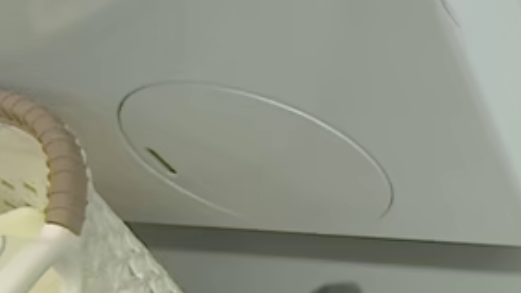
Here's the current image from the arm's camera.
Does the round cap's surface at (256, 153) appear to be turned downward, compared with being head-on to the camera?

Yes

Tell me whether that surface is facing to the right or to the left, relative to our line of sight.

To the left

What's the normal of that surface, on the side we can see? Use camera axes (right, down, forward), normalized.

(-0.33, 0.83, -0.45)

